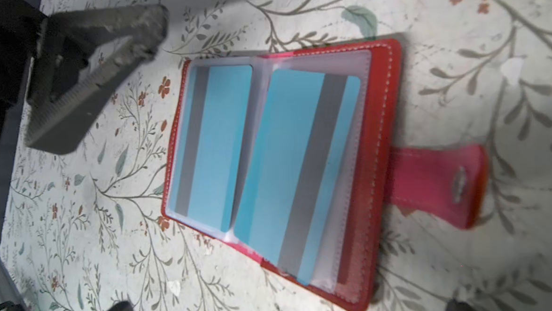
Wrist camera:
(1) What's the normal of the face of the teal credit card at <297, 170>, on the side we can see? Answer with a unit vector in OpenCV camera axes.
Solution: x=-0.65, y=-0.11, z=-0.75
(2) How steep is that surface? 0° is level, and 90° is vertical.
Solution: 2°
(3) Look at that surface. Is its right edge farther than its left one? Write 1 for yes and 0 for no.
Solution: 0
